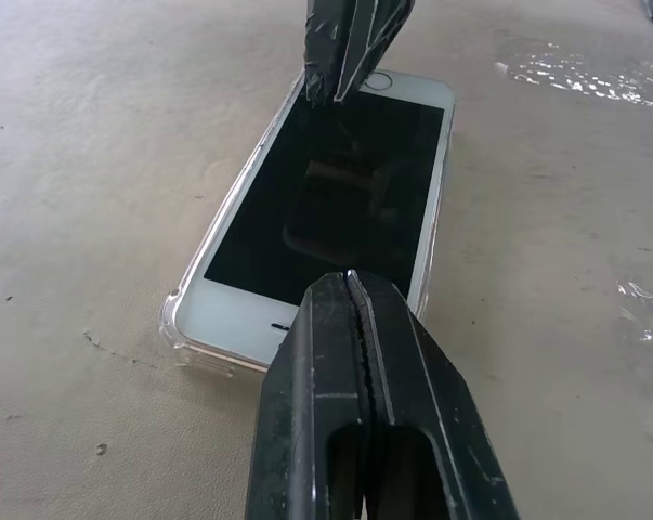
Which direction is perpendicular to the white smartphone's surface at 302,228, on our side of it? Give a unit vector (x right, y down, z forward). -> [0.07, -0.55, -0.83]
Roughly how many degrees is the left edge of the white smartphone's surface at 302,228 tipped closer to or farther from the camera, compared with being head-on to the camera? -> 2° closer
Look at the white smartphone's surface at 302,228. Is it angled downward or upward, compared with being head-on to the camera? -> up
